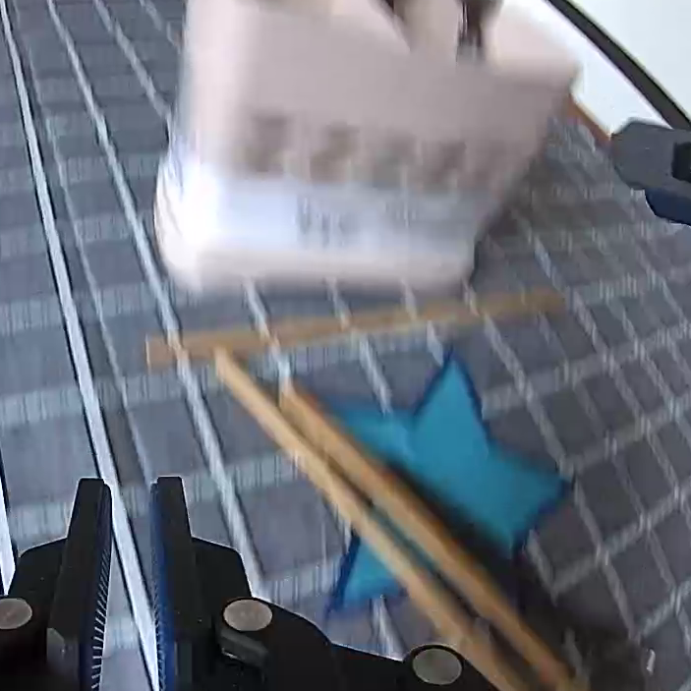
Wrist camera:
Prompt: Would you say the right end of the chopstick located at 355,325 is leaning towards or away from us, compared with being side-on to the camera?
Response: Away.

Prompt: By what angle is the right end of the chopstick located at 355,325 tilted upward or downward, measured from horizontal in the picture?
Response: Up by 8°.

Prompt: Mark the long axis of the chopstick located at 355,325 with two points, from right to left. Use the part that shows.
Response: 562,297 and 145,352

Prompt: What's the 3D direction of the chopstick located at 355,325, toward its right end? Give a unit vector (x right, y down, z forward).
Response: x=0.86, y=-0.12, z=0.49

